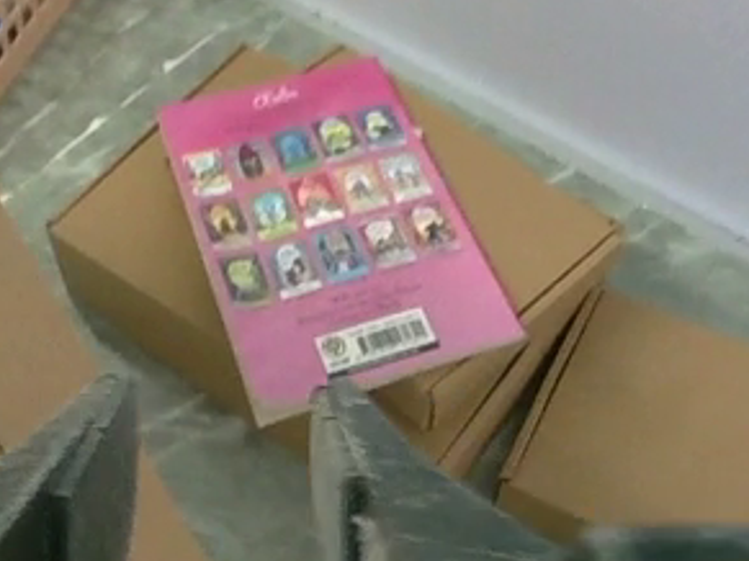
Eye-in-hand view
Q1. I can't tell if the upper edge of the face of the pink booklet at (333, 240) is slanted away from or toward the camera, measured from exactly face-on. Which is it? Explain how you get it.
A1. Normal (right, down, forward): x=0.02, y=-0.58, z=-0.82
Result: Away.

